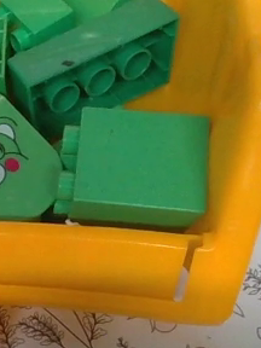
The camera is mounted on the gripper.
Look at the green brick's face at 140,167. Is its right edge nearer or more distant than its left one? More distant.
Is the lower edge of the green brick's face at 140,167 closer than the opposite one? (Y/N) Y
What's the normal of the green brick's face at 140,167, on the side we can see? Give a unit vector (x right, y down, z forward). (0.17, -0.41, -0.90)
